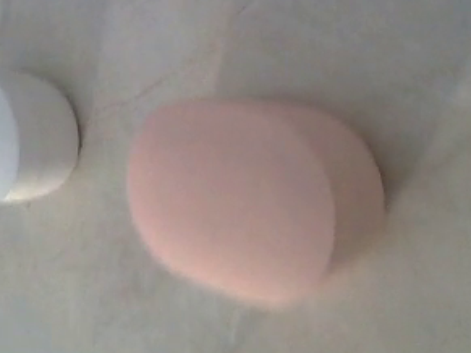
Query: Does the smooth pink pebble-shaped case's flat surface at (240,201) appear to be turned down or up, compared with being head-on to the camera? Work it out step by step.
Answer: Normal (right, down, forward): [-0.66, 0.14, -0.74]
Result: down
